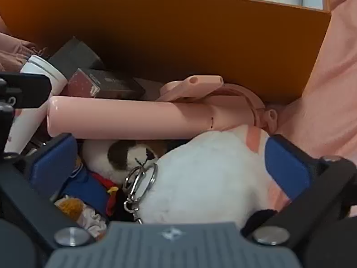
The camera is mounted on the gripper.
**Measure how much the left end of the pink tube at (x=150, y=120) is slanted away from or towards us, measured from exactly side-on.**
towards us by 23 degrees

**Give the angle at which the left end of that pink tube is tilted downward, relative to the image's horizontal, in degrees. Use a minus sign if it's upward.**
0

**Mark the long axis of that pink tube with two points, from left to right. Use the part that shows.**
(x=47, y=118) and (x=254, y=118)

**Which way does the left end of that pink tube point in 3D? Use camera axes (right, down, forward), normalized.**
[-0.90, 0.03, -0.43]

